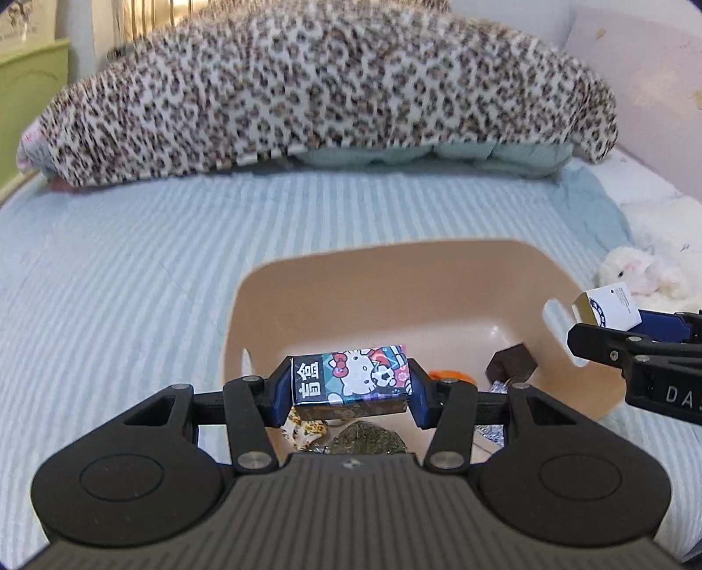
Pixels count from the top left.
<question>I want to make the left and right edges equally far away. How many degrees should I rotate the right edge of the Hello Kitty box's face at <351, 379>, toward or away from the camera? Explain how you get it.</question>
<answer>Normal (right, down, forward): [0.00, -0.71, -0.70]
Result: 0 degrees.</answer>
